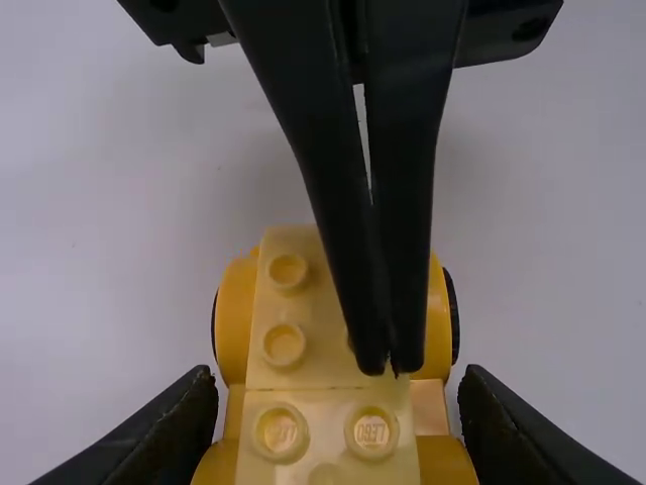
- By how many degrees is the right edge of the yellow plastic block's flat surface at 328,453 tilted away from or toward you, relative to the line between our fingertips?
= 3 degrees toward me
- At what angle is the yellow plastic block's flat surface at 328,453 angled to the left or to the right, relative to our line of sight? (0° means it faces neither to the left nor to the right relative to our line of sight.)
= 3 degrees to the left
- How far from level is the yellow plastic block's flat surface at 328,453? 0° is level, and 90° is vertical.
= 5 degrees
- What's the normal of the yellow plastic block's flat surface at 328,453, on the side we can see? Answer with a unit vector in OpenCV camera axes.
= (-0.07, -0.48, -0.87)
